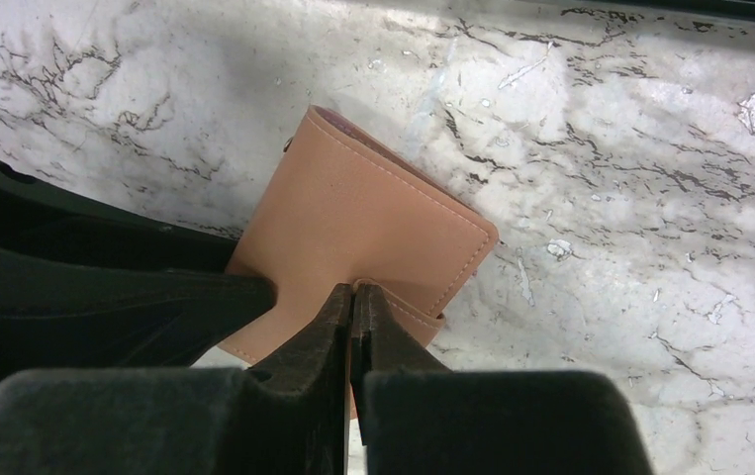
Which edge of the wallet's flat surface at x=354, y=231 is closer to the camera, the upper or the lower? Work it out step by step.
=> Normal (right, down, forward): [-0.22, 0.35, -0.91]
Result: Upper
